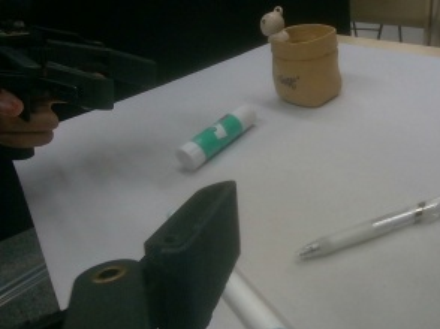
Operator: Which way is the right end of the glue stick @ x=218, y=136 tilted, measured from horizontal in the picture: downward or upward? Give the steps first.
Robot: Ends: right x=253, y=110; left x=181, y=162
Result: up
